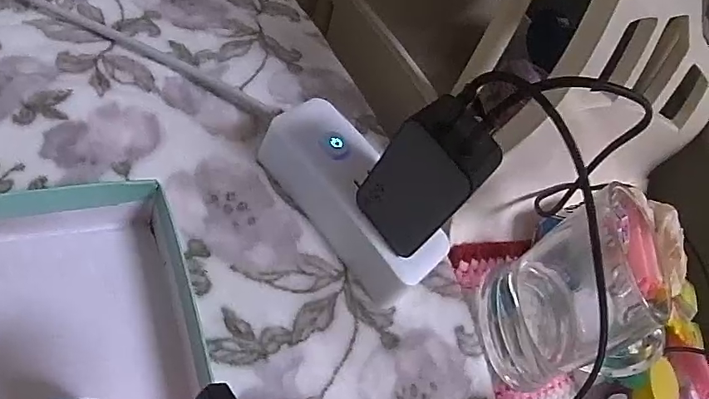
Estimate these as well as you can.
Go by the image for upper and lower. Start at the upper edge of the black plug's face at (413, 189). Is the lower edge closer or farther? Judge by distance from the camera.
Farther.
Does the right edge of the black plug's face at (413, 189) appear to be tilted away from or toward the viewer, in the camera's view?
Toward the viewer.
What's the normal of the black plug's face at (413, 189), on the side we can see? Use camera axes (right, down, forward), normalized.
x=-0.61, y=0.43, z=-0.66
